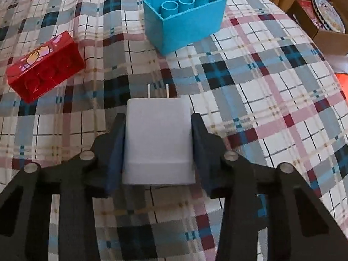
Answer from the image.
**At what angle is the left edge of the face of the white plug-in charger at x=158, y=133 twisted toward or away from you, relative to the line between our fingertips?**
0 degrees

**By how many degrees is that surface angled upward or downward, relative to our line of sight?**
18 degrees up

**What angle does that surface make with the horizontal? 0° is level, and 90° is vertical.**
4 degrees

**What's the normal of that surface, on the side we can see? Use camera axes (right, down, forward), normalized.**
(0.08, -0.32, -0.94)

